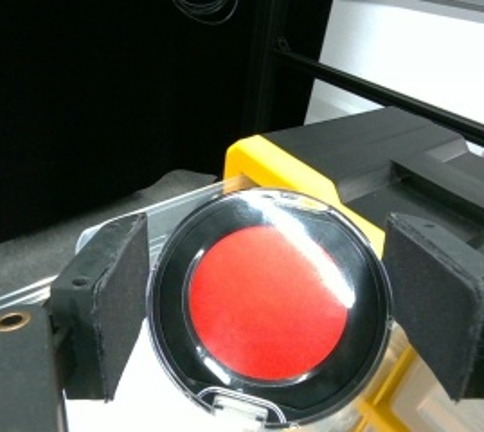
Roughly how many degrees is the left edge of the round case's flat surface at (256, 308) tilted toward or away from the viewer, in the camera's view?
0 degrees
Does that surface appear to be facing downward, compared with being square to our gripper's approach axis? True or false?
False
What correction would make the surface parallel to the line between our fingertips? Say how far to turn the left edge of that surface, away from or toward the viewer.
Turn it 4 degrees toward the viewer
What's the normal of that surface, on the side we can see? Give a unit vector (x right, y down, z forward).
(-0.04, -0.15, -0.99)
